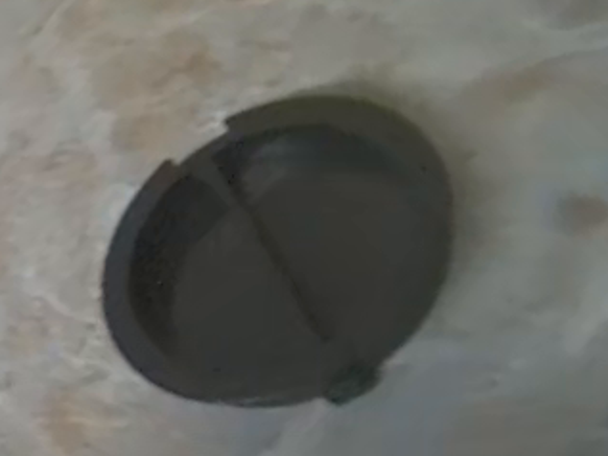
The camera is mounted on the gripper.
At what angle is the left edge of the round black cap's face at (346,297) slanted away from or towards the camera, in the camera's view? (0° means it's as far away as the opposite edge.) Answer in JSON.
{"direction": "away", "degrees": 23}
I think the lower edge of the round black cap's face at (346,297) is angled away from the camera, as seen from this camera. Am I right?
Nope.
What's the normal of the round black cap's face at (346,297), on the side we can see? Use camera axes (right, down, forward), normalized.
(-0.38, -0.42, -0.82)
